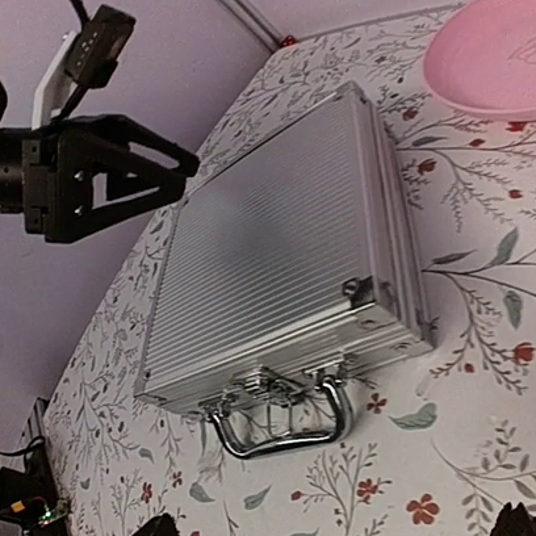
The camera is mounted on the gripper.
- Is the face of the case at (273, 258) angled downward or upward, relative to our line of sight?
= up
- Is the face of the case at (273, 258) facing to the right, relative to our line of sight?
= nope
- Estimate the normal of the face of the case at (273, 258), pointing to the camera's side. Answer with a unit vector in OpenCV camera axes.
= (-0.67, -0.48, -0.56)
